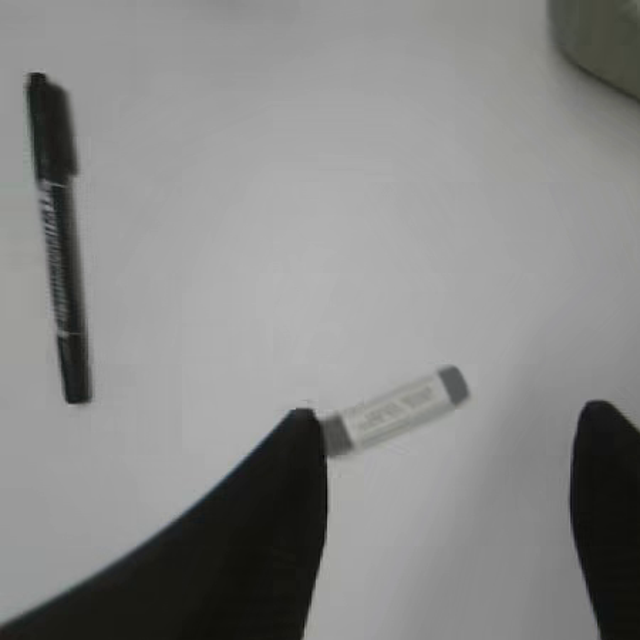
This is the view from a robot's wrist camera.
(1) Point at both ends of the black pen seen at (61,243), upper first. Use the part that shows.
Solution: (45,74) and (77,403)
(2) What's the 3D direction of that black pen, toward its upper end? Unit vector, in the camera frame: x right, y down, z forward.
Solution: (-0.13, -0.98, 0.12)
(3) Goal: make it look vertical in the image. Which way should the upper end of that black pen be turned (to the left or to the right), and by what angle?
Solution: Turn it 5° to the right.
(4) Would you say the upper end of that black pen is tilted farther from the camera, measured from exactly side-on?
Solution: Yes.
